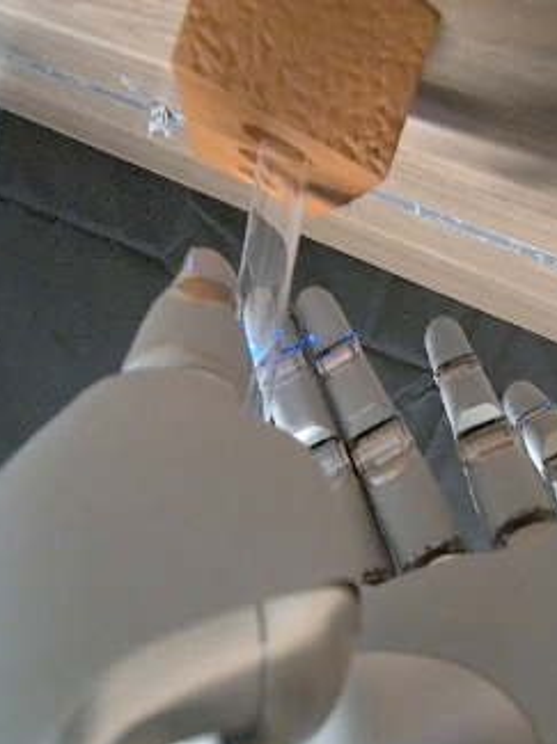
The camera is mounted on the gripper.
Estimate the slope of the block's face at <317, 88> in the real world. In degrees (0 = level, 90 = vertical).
89°
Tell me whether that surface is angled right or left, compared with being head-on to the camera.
right
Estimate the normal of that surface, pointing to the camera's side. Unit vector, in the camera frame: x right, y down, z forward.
[0.08, 0.14, -0.99]
